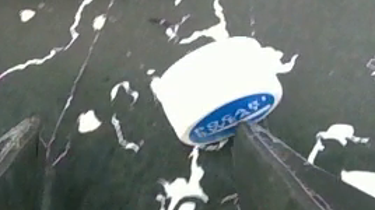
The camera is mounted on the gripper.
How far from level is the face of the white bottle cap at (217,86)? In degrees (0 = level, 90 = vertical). 3 deg.
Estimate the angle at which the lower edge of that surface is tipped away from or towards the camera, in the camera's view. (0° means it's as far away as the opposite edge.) 29 deg towards the camera.
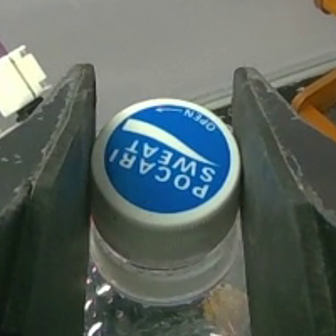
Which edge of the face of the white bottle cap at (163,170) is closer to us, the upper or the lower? The lower edge.
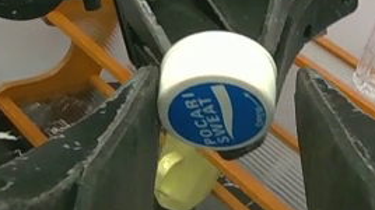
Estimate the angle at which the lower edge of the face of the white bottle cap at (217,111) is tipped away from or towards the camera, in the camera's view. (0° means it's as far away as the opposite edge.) 41 deg away from the camera.
